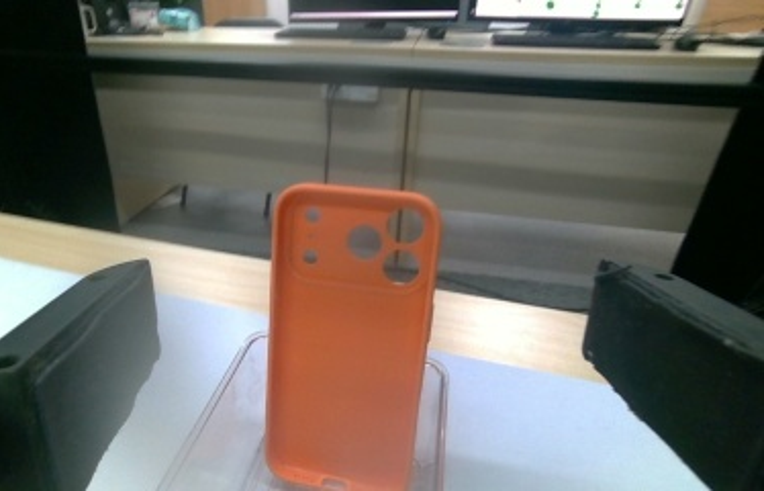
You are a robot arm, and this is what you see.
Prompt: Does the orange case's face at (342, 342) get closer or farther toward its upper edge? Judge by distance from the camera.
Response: Closer.

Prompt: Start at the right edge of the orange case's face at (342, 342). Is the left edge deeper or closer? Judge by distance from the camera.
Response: Deeper.

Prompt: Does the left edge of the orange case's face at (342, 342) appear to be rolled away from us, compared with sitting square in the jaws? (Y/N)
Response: Y

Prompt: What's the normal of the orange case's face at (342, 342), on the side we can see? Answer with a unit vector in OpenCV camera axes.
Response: [-0.10, 0.19, -0.98]

